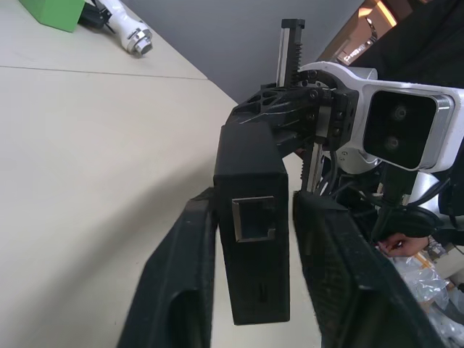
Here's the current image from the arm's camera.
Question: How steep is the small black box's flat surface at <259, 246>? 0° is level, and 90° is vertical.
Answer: 84 deg

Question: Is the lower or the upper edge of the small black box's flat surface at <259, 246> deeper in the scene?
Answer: lower

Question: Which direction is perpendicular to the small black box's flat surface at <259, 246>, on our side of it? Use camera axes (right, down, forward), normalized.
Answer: x=-0.05, y=0.38, z=-0.92

